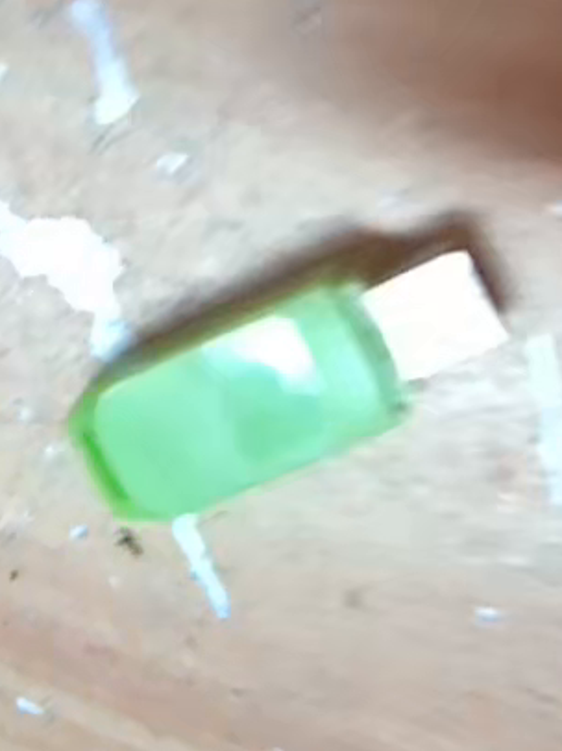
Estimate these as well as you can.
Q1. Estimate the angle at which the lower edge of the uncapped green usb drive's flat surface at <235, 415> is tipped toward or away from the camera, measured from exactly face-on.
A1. Away by 29°.

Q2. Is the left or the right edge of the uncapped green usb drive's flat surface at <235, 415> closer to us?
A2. Right.

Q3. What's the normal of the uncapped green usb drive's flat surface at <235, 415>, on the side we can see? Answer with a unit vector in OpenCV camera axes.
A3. x=-0.22, y=0.44, z=-0.87

